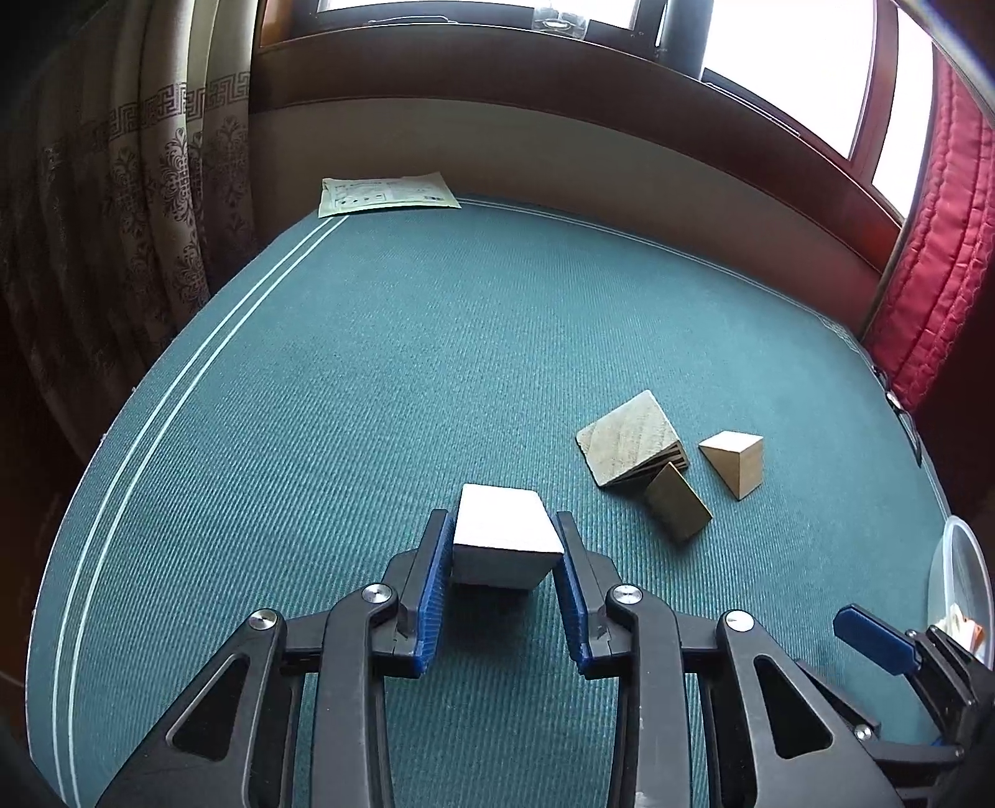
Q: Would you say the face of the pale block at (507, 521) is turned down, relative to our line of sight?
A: nope
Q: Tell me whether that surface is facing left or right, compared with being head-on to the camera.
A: right
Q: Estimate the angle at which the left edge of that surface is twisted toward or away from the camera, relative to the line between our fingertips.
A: toward by 4°
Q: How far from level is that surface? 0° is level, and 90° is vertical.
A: 36°
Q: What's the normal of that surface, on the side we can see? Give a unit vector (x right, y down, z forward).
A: [0.07, -0.98, -0.19]
